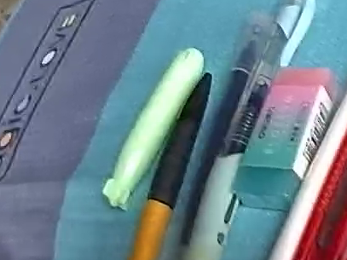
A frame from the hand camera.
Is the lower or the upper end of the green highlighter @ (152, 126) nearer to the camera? the lower end
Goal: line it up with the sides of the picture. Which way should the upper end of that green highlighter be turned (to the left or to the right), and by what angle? turn it to the left by 29°
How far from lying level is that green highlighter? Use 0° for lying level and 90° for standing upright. 1°
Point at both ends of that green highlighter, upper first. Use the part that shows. (198, 50) and (112, 205)
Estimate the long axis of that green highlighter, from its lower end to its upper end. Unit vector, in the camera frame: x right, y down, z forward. x=0.49, y=-0.82, z=0.28
